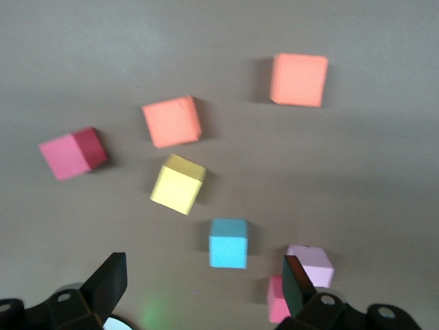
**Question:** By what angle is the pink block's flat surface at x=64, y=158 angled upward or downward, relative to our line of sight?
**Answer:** 21 degrees downward

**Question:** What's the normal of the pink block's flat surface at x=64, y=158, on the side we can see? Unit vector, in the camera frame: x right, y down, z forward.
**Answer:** x=-0.06, y=0.33, z=-0.94

